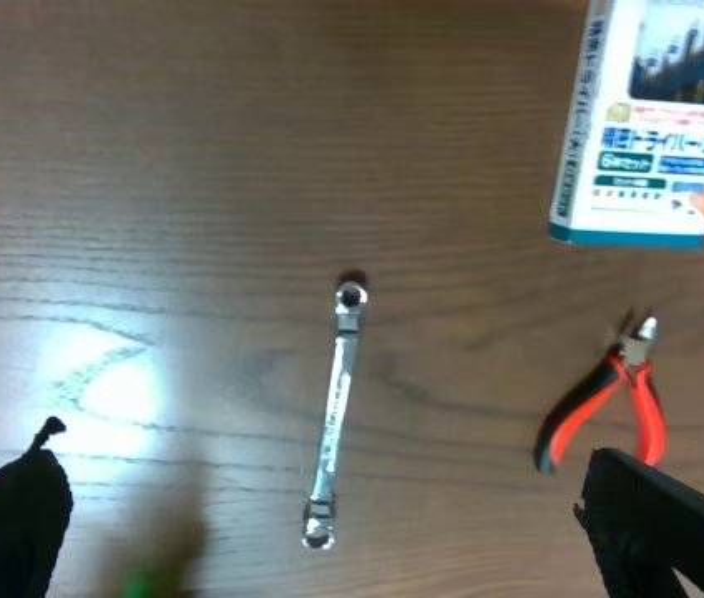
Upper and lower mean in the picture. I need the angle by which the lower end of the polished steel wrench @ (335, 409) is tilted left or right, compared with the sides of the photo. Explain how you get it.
Ends: lower (313, 548); upper (354, 281)
Result: 9° left.

